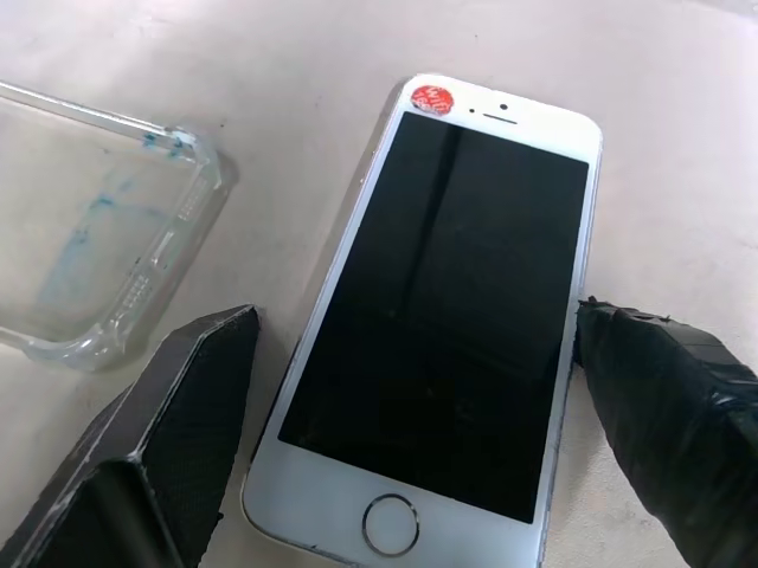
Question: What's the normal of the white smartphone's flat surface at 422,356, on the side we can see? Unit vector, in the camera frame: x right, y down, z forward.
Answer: x=0.08, y=-0.42, z=-0.90

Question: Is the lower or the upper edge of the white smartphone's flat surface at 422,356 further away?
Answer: upper

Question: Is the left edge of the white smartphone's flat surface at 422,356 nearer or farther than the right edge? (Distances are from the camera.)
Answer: nearer

